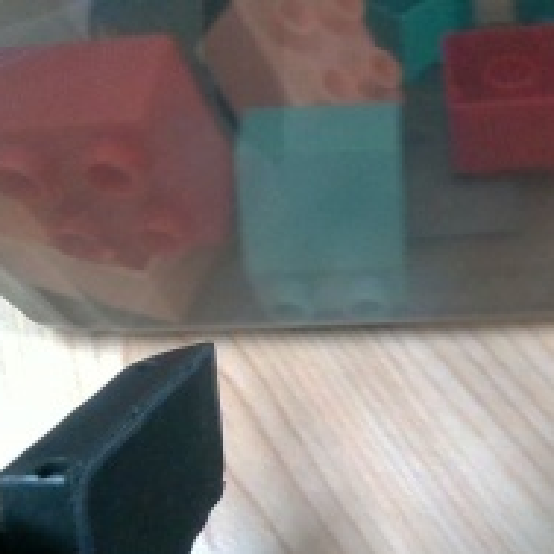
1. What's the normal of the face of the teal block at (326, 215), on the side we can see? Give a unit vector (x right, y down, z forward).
(-0.11, 0.79, -0.61)
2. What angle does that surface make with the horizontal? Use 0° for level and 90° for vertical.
85°
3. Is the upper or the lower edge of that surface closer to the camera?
upper
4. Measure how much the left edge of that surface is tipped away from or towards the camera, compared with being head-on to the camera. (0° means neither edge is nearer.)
away by 6°
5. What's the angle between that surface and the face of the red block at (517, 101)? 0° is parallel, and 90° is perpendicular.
2°
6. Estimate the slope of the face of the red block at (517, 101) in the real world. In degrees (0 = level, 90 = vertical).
84°
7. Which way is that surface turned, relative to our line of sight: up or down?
down
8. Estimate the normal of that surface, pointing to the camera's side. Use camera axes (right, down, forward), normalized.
(-0.10, 0.81, -0.58)
